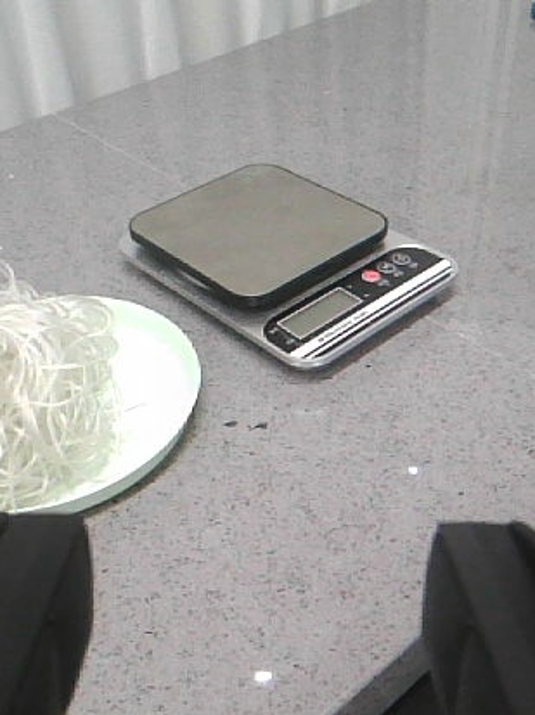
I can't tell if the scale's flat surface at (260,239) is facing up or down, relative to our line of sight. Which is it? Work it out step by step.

Normal (right, down, forward): (-0.03, -0.78, -0.63)
Result: up

